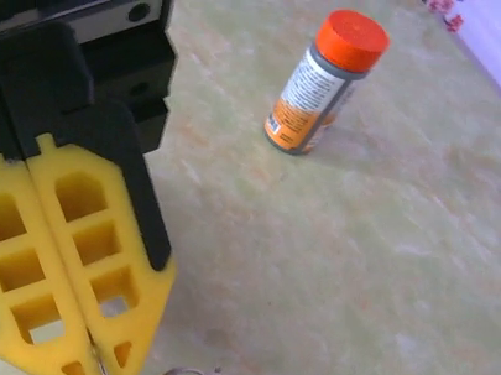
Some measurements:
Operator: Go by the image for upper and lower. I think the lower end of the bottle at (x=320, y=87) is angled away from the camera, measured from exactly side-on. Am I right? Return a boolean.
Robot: True
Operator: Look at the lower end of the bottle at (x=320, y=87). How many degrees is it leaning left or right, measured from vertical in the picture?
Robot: Left by 36 deg.
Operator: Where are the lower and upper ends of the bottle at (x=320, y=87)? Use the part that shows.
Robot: (x=276, y=147) and (x=370, y=18)
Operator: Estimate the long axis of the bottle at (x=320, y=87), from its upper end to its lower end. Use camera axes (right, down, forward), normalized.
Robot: (-0.45, 0.63, 0.63)
